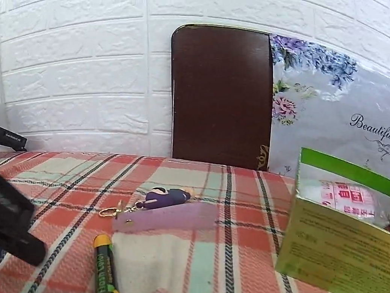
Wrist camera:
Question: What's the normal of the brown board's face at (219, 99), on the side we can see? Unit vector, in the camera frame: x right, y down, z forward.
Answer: [-0.12, 0.17, -0.98]

